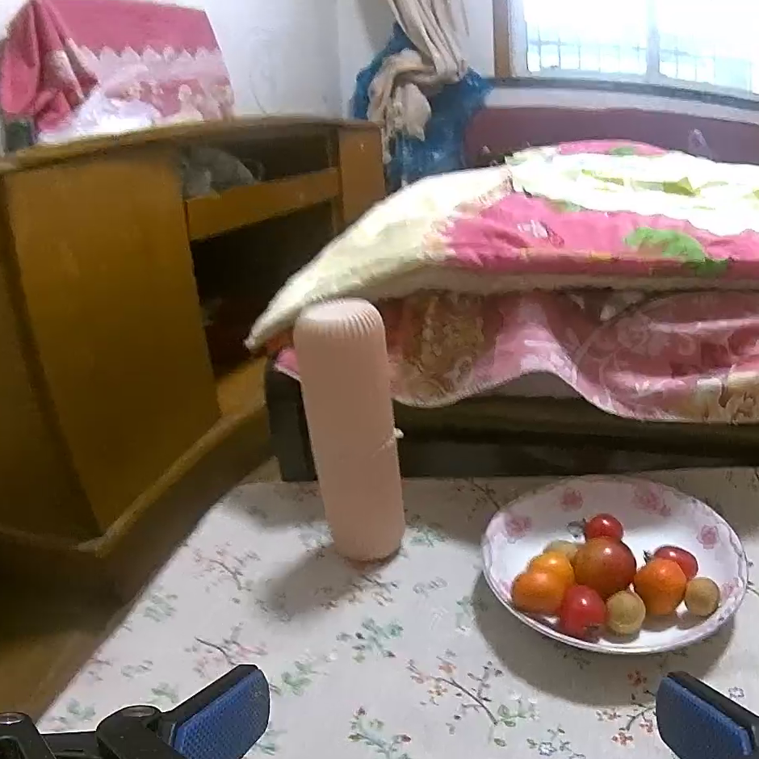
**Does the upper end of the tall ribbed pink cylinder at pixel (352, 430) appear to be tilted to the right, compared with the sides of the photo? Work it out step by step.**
Ends: upper (335, 300); lower (373, 560)
Result: No

